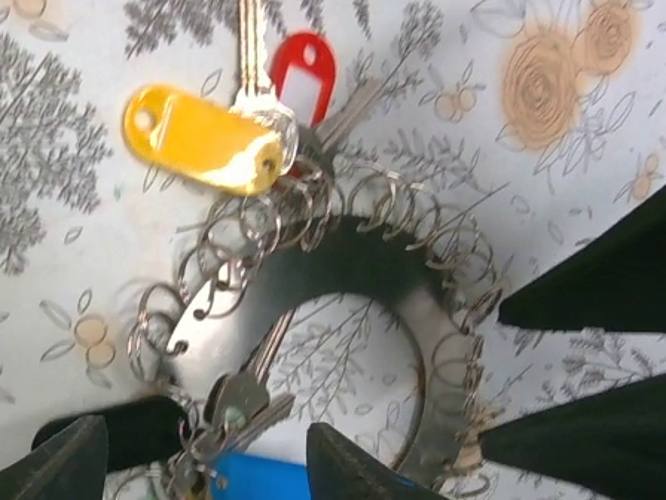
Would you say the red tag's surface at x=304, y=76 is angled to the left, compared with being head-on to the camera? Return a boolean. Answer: false
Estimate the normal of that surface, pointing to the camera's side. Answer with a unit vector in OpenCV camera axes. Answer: x=0.53, y=0.04, z=-0.85
